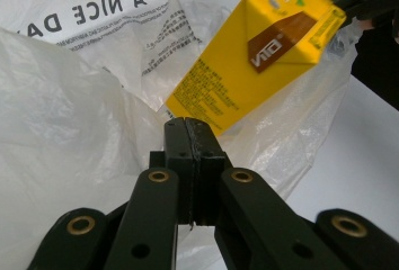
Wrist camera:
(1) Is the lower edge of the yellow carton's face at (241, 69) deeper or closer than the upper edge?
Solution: deeper
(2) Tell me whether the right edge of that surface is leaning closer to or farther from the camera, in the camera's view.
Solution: closer to the camera
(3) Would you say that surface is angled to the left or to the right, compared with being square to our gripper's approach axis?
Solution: to the left
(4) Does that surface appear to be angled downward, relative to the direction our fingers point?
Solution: yes
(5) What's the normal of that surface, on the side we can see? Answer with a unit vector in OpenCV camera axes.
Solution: (-0.49, 0.58, -0.65)
